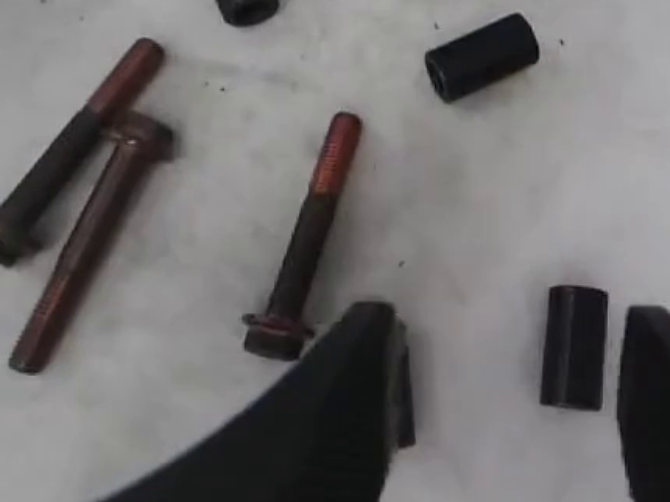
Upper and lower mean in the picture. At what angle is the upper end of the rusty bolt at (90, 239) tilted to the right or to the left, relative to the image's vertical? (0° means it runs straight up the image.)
27° right
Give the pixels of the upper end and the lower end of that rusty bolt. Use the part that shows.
(153, 119) and (22, 372)
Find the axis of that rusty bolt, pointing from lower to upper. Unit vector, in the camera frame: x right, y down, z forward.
x=0.38, y=-0.92, z=0.05
